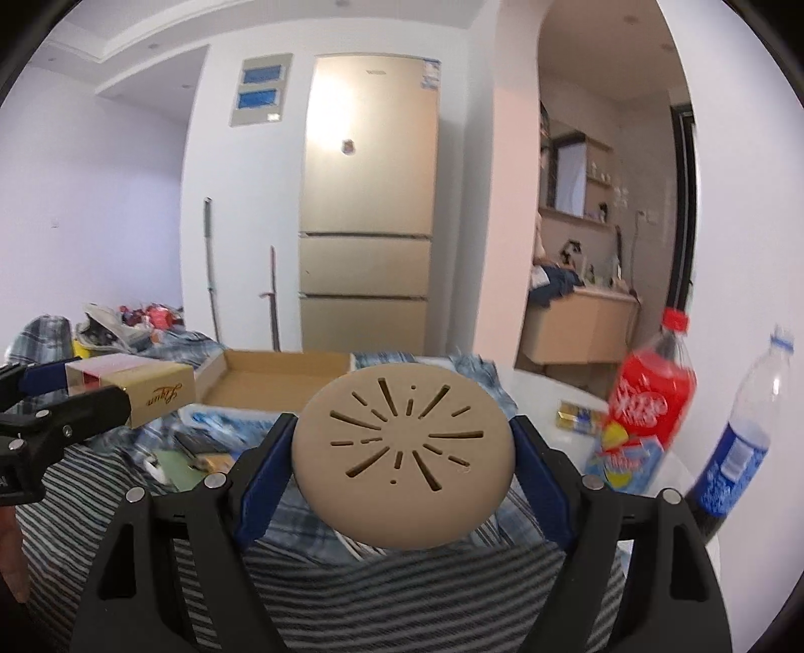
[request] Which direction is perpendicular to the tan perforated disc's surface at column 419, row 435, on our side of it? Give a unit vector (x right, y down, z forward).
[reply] [0.02, -0.83, -0.56]
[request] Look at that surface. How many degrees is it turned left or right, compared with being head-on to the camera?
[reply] 5 degrees right
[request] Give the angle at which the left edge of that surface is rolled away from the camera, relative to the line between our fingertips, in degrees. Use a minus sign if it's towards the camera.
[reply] -1
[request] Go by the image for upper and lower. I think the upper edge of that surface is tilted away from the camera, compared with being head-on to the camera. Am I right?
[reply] yes
